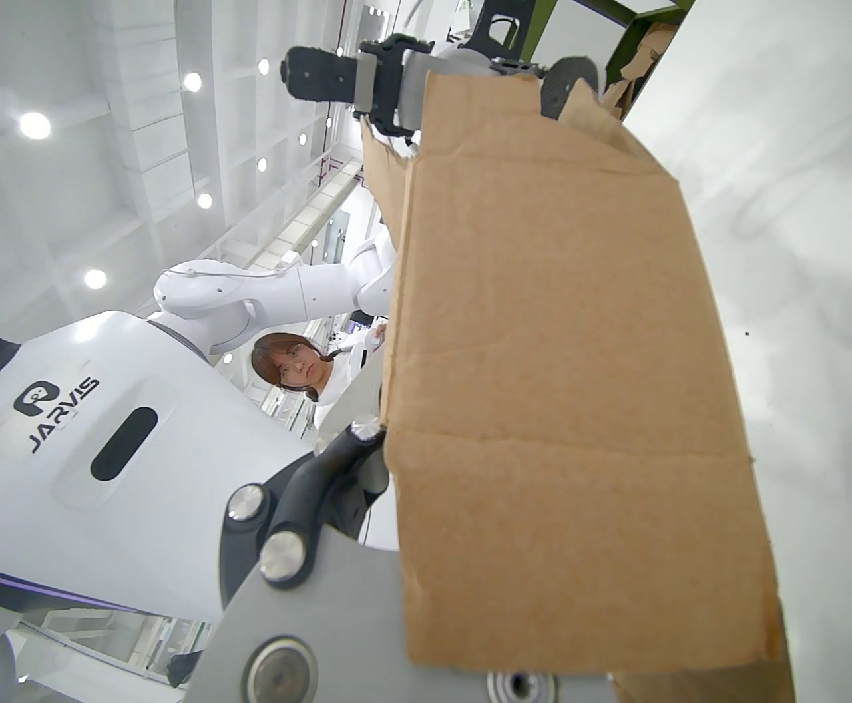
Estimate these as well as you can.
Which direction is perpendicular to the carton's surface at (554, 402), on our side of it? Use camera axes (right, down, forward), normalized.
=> [0.01, -0.34, -0.94]
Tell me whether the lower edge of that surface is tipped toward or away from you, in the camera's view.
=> toward
